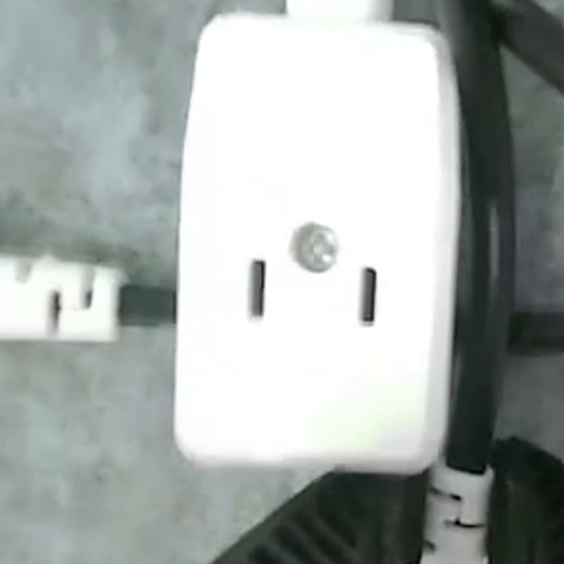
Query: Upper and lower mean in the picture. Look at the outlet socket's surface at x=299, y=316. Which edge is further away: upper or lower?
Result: The lower edge.
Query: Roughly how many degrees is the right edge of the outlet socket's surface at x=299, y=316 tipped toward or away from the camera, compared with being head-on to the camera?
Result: 14 degrees toward the camera.
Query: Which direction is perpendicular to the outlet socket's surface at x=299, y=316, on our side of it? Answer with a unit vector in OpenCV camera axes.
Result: x=-0.25, y=0.11, z=-0.96
